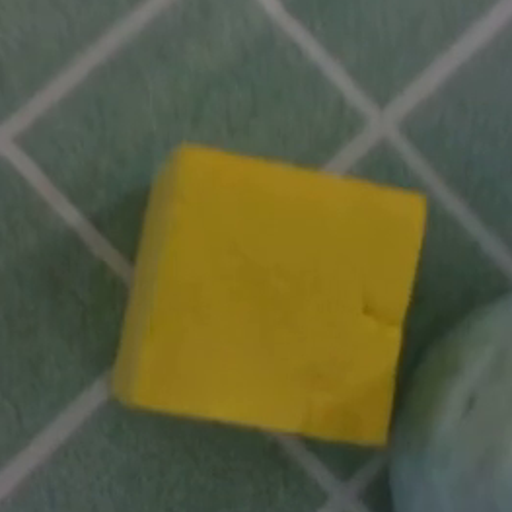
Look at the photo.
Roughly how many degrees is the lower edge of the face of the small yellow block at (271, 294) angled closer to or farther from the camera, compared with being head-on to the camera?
6° closer.
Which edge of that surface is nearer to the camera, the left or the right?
Left.
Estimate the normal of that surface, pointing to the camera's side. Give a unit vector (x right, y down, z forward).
x=0.16, y=-0.14, z=-0.98
